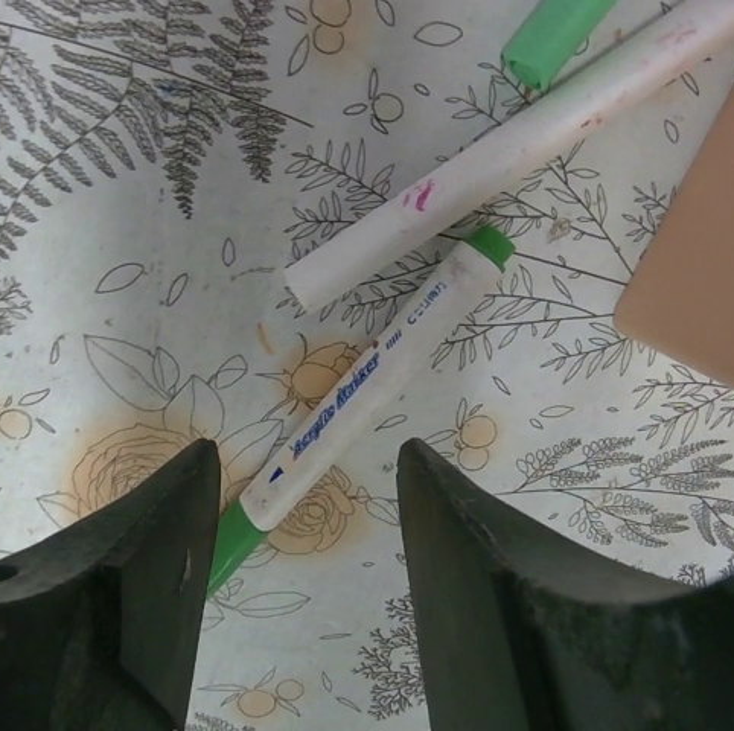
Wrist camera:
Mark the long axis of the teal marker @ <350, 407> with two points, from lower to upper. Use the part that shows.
<198, 583> and <501, 232>
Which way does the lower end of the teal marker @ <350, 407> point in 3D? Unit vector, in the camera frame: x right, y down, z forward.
(-0.65, 0.75, 0.12)
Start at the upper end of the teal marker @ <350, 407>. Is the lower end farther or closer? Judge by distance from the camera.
Farther.
